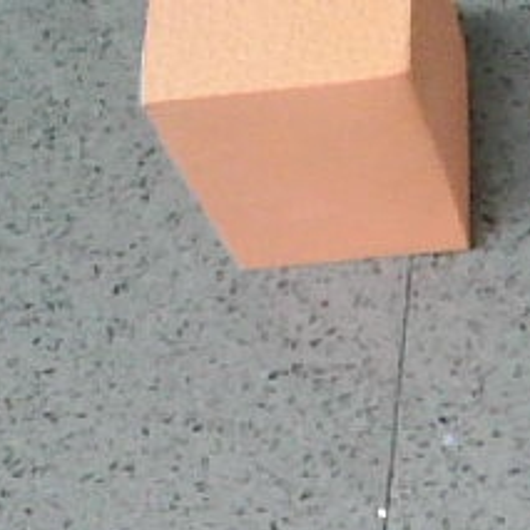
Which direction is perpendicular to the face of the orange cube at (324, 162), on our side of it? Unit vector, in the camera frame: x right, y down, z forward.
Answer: (-0.05, 0.82, -0.57)
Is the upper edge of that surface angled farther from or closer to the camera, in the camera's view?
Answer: closer
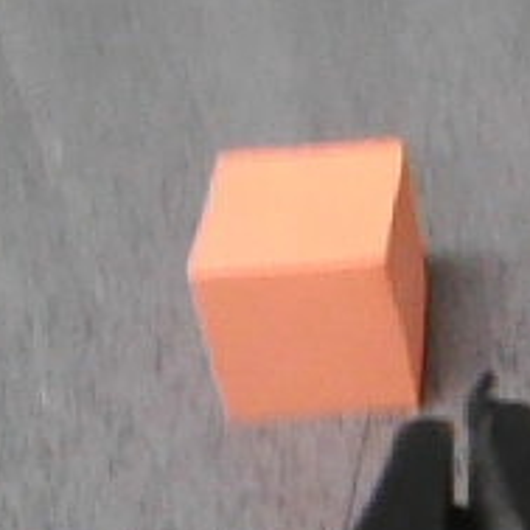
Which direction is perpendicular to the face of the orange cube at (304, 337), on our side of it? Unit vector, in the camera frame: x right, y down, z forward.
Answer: (-0.11, 0.64, -0.76)
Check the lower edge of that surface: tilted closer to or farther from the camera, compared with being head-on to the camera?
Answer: farther
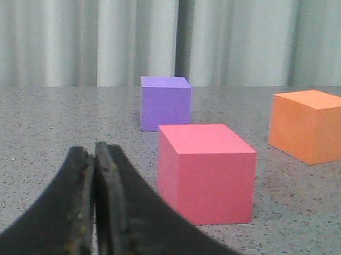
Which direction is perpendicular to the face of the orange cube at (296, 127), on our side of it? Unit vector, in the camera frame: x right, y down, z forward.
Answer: (-0.87, 0.13, -0.47)
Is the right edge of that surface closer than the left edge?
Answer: yes
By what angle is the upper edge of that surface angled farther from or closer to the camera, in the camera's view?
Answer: closer by 12 deg
